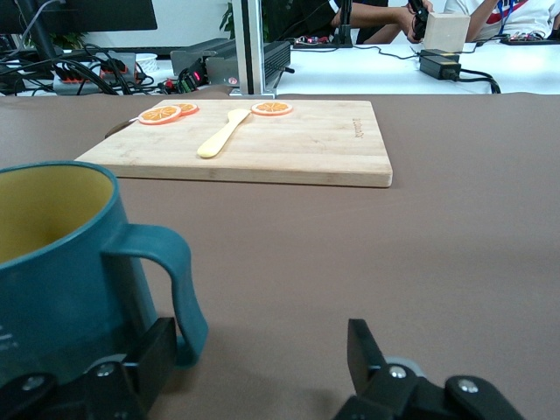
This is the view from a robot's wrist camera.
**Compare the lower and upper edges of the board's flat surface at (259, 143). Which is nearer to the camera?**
Lower

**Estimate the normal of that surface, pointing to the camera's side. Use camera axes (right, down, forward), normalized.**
(-0.03, -0.83, -0.56)

